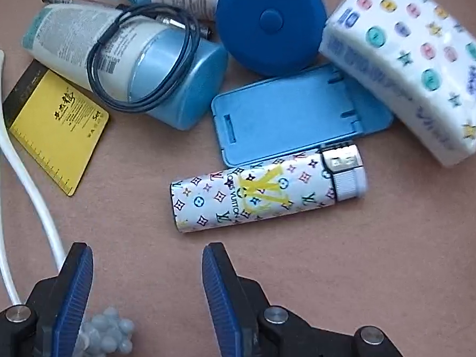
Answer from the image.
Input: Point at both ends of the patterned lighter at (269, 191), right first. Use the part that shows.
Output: (364, 168) and (172, 210)
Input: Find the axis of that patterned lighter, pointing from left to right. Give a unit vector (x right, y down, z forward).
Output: (0.97, -0.21, -0.15)
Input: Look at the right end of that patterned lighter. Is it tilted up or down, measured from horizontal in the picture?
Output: up
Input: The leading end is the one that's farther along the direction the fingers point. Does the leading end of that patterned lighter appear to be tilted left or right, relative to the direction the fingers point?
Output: left
